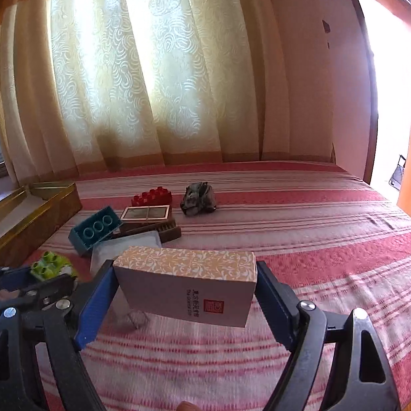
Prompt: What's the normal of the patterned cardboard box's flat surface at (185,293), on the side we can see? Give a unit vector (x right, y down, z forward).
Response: [-0.14, 0.36, -0.92]

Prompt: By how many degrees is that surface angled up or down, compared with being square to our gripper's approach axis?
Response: 8 deg down

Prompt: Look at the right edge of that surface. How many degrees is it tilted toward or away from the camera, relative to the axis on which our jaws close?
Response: 14 deg toward

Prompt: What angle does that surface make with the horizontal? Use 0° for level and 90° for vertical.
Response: 83 deg

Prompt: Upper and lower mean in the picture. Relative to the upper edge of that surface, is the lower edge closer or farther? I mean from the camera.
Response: farther

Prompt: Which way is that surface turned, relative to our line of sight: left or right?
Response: left

